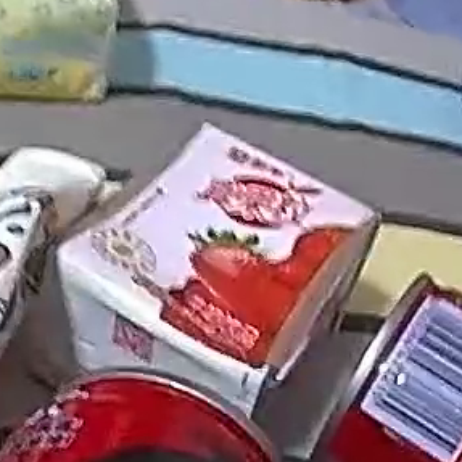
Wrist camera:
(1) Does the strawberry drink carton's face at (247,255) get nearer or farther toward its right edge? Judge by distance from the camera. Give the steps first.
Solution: Normal (right, down, forward): x=0.22, y=-0.74, z=-0.64
Result: Farther.
